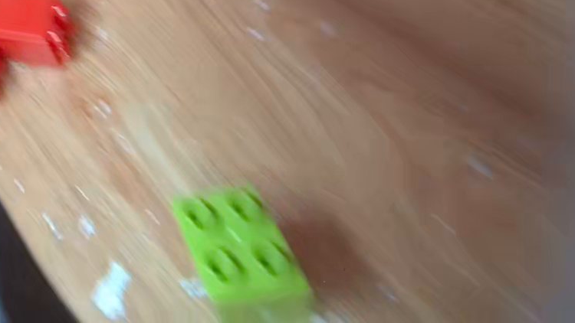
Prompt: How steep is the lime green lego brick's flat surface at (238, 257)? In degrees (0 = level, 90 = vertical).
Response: 8 degrees

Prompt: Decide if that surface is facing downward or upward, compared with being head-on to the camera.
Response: Up

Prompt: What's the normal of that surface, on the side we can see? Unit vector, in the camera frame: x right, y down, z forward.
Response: x=0.10, y=-0.47, z=-0.88

